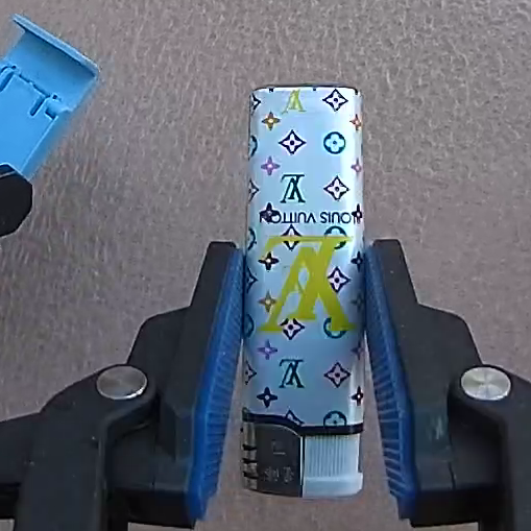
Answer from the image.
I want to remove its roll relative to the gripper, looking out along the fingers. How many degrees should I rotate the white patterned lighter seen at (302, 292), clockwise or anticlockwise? turn it 1° clockwise
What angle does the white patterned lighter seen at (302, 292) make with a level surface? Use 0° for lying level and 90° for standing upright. 6°
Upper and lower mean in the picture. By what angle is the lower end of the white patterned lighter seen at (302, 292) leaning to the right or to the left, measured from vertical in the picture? 1° to the right
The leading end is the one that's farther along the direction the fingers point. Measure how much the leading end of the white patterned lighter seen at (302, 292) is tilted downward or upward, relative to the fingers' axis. 55° upward
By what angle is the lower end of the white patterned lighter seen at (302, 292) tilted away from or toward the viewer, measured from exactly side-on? 3° toward the viewer
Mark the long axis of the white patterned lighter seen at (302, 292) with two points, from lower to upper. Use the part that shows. (306, 497) and (298, 85)
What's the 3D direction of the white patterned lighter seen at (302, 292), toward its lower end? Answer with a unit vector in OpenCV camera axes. (0.01, 1.00, -0.09)
